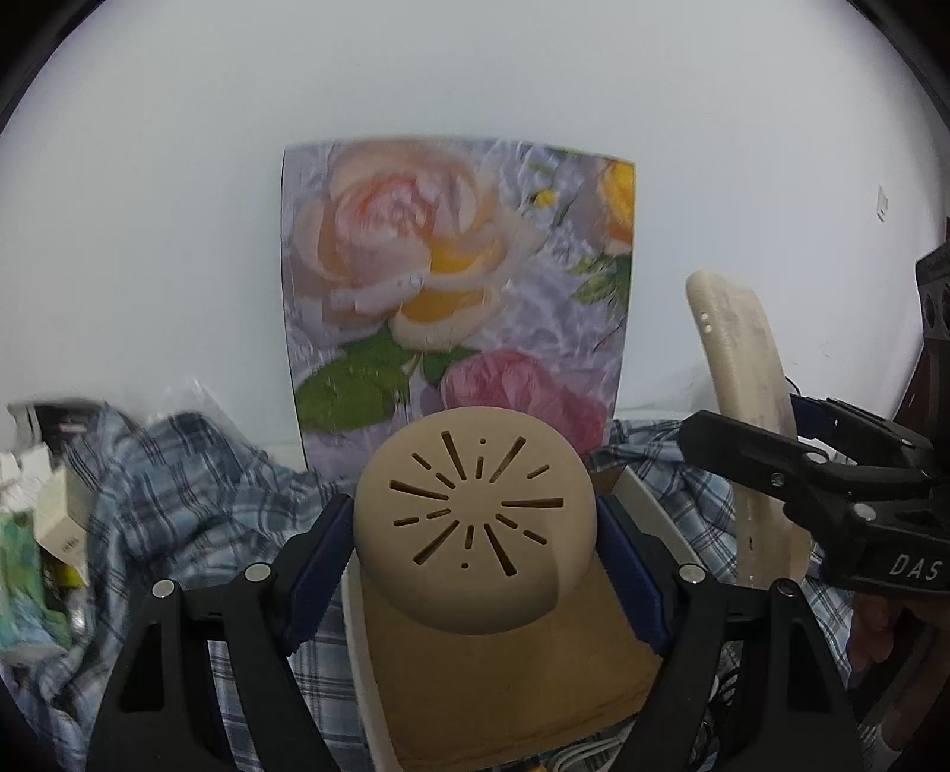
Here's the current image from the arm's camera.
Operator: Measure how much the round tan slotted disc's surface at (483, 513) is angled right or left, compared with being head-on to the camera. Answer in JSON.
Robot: {"direction": "right", "degrees": 1}
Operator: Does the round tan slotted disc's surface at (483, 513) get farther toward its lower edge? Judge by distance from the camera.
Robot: no
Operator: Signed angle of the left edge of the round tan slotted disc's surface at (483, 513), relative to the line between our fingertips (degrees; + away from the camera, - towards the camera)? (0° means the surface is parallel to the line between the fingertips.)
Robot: 1
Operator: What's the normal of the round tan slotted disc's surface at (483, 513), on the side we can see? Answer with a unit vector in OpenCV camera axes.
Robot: (-0.01, -0.68, -0.74)
